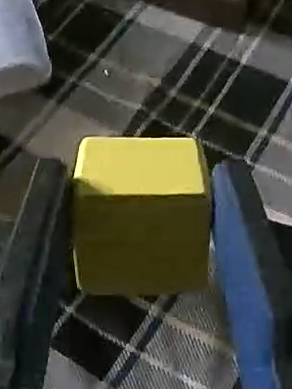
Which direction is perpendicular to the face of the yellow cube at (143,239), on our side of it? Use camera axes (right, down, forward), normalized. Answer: (0.04, 0.57, -0.82)
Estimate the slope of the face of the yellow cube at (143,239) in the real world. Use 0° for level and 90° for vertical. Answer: 66°.
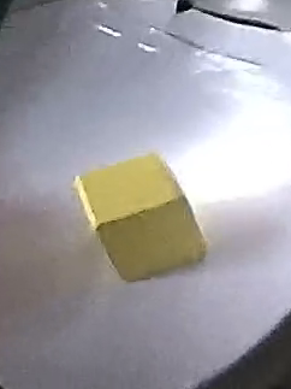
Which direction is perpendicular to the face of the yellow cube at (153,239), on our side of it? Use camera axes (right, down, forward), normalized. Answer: (0.23, 0.63, -0.74)
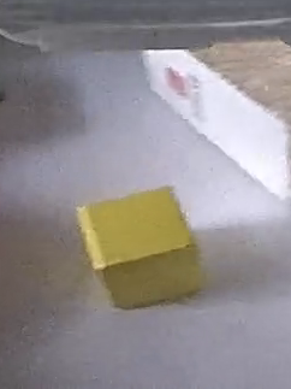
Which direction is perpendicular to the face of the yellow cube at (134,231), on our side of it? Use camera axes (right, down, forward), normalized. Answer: (-0.12, -0.55, -0.83)
